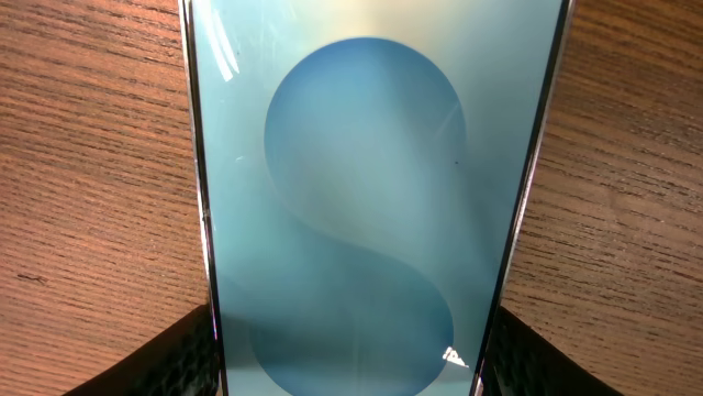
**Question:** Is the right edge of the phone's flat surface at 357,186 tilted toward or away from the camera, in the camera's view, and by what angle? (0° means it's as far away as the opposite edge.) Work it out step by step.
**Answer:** Normal (right, down, forward): [0.00, 0.36, -0.93]
Result: 1 deg away

